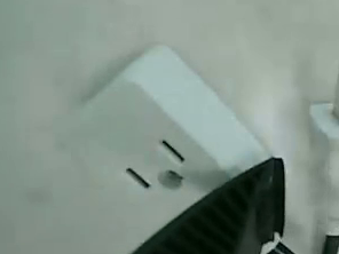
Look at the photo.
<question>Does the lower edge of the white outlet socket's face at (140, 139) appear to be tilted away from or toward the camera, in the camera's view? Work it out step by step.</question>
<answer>Normal (right, down, forward): (-0.42, 0.49, -0.77)
Result: Away</answer>
